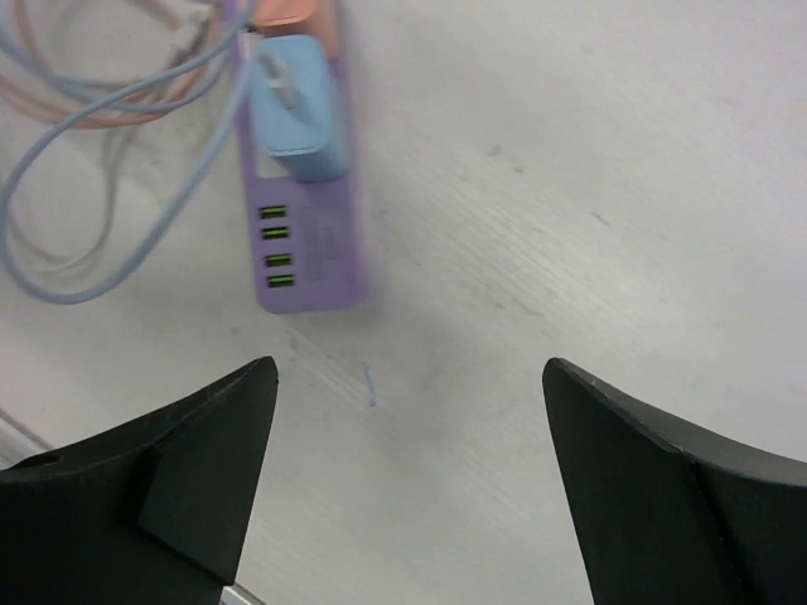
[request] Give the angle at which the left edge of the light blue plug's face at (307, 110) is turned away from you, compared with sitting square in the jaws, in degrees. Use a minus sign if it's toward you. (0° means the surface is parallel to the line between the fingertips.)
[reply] 1
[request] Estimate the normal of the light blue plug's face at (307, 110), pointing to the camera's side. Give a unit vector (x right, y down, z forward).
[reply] [-0.04, 0.06, -1.00]
